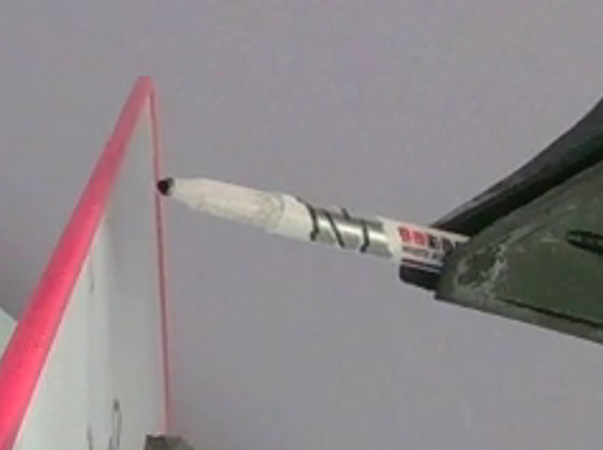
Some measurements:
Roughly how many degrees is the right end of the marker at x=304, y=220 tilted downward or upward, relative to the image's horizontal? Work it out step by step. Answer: Ends: right x=460, y=257; left x=158, y=185
Result: 13 degrees down.
